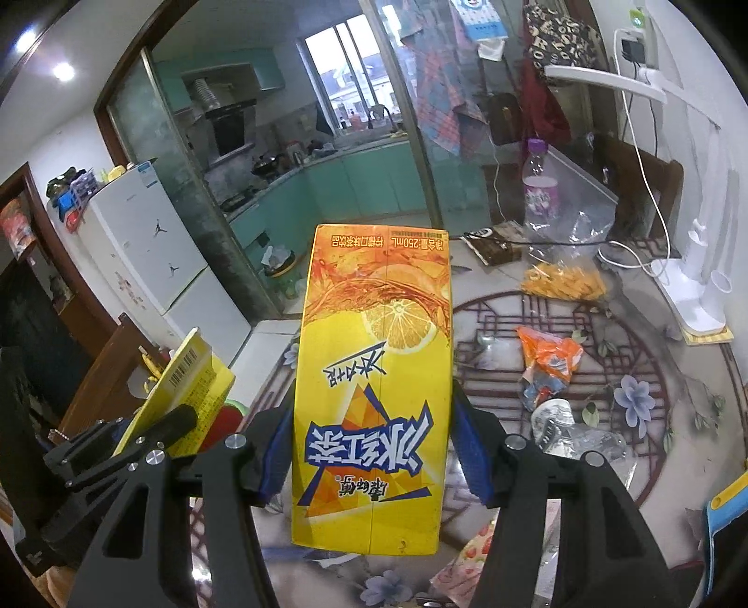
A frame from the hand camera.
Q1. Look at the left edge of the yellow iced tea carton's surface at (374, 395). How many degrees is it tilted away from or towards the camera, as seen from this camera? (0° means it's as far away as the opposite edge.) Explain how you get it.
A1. Normal (right, down, forward): x=-0.01, y=-0.28, z=-0.96
Result: 0°.

